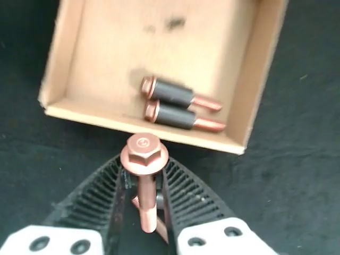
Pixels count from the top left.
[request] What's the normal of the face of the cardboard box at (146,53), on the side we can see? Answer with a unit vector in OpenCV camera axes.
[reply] [0.16, 0.12, -0.98]
